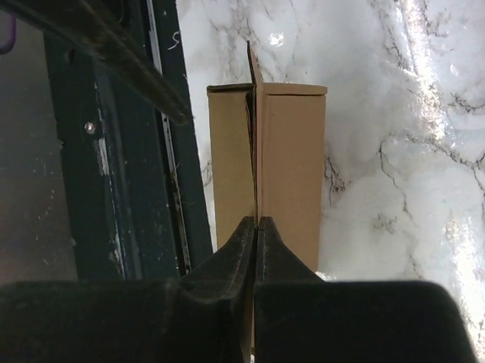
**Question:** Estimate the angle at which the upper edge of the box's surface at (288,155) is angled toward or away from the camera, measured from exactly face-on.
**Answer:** Toward by 9 degrees.

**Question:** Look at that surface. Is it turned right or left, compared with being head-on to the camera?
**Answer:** Right.

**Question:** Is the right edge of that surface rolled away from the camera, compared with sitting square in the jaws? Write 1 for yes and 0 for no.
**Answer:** 1

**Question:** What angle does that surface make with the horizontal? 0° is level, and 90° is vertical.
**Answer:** 73 degrees.

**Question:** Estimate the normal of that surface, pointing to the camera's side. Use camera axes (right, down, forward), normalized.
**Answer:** [0.73, 0.14, -0.67]

